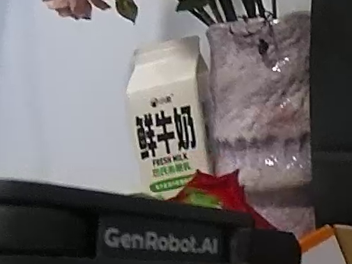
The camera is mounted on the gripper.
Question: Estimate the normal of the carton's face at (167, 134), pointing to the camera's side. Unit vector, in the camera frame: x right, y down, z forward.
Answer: x=-0.25, y=0.14, z=-0.96

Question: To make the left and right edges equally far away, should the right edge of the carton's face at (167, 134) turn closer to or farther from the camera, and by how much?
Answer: turn it 16° farther from the camera

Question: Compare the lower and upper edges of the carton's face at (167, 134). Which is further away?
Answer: lower

